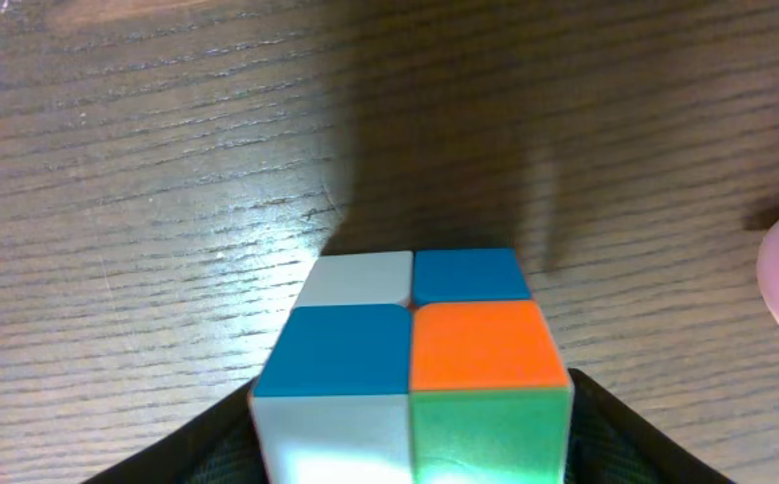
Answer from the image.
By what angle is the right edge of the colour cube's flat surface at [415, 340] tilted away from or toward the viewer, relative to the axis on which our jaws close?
Toward the viewer by 2°

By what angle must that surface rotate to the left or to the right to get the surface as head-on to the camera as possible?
Turn it to the right by 4°

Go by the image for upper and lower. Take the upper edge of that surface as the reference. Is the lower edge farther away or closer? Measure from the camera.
Closer

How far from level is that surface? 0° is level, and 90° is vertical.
89°

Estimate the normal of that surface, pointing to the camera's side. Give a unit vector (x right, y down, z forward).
x=-0.06, y=-0.91, z=-0.41

